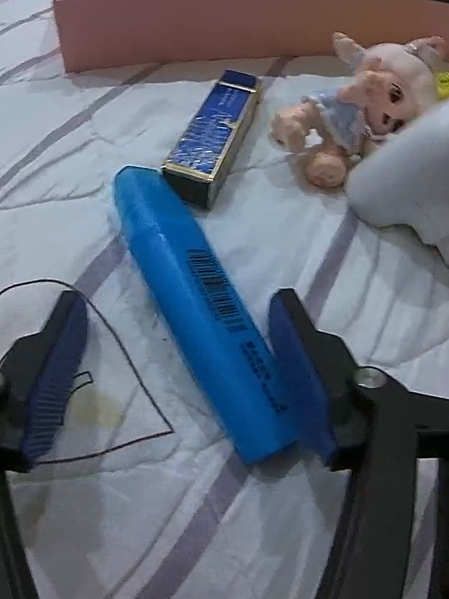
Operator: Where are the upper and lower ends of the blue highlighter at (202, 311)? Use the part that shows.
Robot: (127, 165) and (280, 453)
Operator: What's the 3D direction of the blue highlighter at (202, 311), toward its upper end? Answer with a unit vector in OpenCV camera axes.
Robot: x=-0.46, y=-0.83, z=0.32
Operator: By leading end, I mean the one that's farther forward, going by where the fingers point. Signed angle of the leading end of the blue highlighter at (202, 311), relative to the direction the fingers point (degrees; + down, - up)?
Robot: -36
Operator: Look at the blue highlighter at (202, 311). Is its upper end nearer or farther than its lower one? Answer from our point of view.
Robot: farther
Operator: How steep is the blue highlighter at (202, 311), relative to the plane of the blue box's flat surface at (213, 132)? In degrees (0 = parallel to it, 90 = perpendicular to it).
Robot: 4°
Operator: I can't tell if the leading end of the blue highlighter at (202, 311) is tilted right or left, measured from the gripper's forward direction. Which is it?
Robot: left
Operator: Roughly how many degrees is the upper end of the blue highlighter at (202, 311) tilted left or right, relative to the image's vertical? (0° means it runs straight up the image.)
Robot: left by 28°
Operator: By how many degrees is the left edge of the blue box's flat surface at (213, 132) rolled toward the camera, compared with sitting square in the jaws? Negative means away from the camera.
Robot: -1
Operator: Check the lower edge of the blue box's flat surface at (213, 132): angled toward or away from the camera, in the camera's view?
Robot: toward the camera
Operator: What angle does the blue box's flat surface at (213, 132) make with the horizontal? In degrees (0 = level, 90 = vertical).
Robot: 1°
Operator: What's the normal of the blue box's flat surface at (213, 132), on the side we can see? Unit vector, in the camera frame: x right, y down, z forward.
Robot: x=0.10, y=-0.47, z=-0.88
